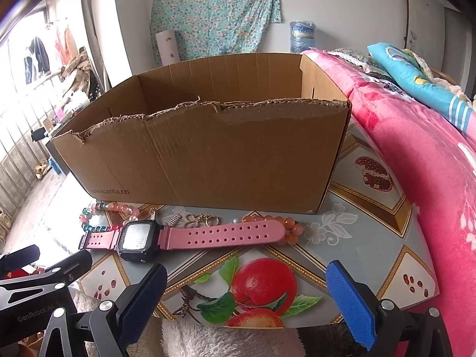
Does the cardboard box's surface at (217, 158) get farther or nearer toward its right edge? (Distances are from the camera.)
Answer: nearer
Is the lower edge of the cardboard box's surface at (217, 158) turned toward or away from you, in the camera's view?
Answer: away
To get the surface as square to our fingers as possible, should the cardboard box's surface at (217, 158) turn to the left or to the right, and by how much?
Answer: turn it right by 10°
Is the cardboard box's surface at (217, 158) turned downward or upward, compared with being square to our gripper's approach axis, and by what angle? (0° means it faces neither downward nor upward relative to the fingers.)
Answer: down by 41°
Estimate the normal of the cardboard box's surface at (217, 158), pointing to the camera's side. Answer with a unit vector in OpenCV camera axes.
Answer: (-0.15, 0.72, -0.68)
